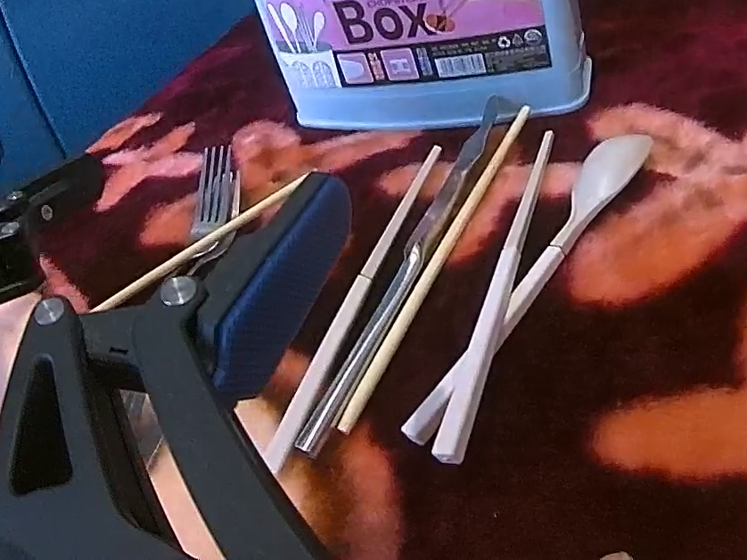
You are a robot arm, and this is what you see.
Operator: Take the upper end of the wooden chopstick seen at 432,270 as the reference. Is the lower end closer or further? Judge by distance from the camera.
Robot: Closer
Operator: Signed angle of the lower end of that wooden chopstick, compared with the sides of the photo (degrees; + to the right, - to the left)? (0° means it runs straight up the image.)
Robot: -30
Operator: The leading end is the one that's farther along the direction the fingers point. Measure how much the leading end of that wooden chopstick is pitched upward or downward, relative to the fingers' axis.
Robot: 9 deg up
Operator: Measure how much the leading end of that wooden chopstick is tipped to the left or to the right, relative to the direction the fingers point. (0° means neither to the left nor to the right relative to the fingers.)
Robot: 14 deg right
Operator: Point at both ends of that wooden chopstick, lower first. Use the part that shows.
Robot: 339,430 and 528,106
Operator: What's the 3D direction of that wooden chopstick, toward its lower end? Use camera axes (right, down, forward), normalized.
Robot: (-0.49, 0.73, -0.47)
